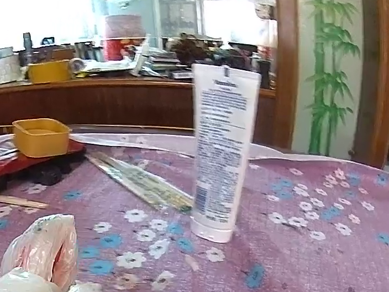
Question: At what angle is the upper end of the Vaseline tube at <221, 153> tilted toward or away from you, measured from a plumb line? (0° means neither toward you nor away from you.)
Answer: Away from me by 6°

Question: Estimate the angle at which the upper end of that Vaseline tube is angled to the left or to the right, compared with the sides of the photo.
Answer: To the right by 6°

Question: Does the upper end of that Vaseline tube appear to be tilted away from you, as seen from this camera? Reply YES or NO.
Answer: NO

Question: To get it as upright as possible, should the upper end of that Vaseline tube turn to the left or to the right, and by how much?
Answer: Turn it to the left by 1°

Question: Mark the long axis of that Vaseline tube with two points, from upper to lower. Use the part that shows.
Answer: <227, 65> and <209, 241>

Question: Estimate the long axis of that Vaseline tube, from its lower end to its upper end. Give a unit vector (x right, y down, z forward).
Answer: [0.10, -0.97, -0.21]

